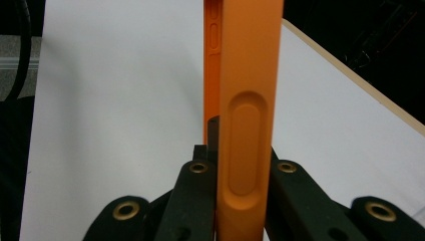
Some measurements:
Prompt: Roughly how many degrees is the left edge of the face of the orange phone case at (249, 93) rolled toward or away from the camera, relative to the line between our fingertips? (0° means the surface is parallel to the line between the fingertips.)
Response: 2° away from the camera

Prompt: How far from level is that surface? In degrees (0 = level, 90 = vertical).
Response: 63°

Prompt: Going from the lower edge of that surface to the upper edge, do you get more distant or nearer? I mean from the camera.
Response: nearer

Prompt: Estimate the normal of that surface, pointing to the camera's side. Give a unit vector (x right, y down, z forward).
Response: [-0.02, 0.31, -0.95]

